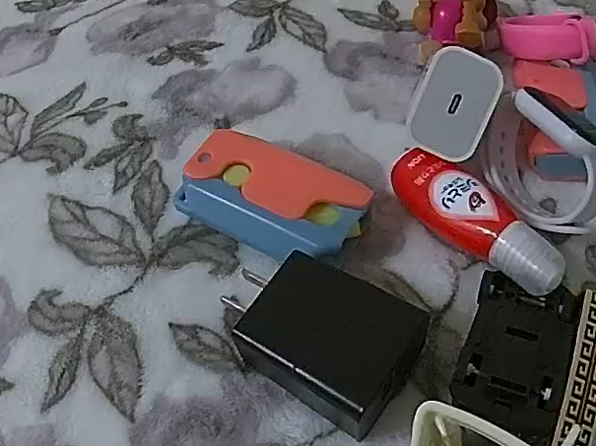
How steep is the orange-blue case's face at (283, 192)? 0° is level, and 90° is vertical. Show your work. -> Normal (right, down, forward): [-0.04, -0.52, -0.86]
Up: [-0.04, -0.56, -0.83]
Result: 3°
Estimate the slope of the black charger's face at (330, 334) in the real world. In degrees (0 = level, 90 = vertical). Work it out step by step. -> Normal (right, down, forward): [-0.08, -0.57, -0.82]
Up: [-0.04, -0.56, -0.83]
Result: 2°
